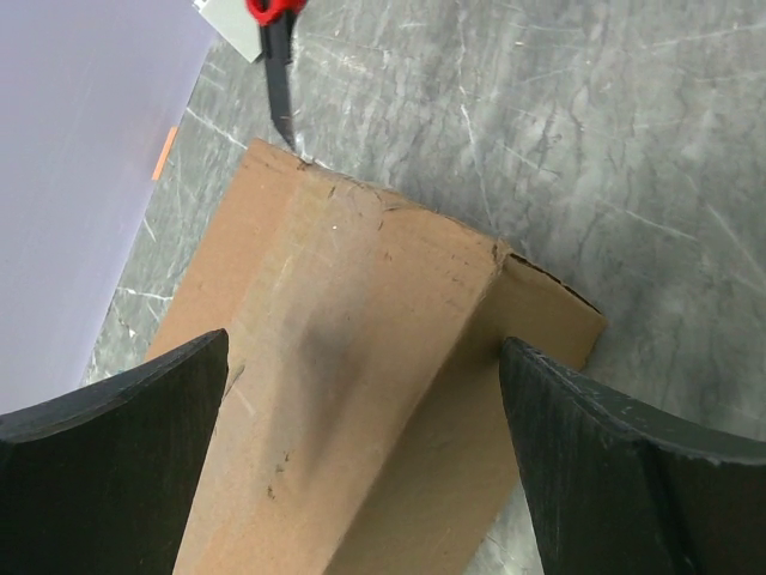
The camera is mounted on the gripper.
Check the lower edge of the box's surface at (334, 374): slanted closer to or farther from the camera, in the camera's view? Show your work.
Normal (right, down, forward): (-0.61, -0.25, -0.75)
Result: closer
